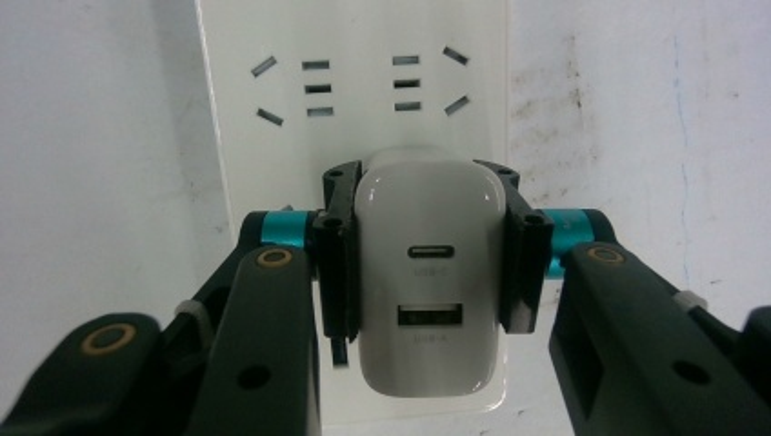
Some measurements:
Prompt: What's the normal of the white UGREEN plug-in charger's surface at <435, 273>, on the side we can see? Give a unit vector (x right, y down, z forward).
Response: (0.01, 0.22, -0.98)

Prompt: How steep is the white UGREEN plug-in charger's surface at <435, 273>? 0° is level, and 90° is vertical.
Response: 3 degrees

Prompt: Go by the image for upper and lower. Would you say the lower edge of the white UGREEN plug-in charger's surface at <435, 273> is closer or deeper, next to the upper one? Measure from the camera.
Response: Deeper

